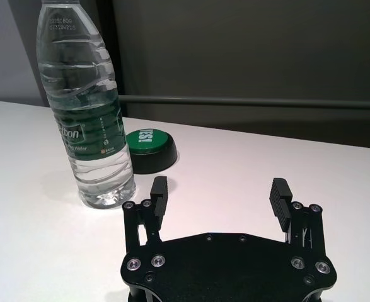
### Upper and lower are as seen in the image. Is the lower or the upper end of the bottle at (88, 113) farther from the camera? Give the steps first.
Ends: lower (115, 206); upper (56, 0)
Axis, upper to lower (right, down, forward): [0.08, 0.87, 0.49]
Result: the lower end

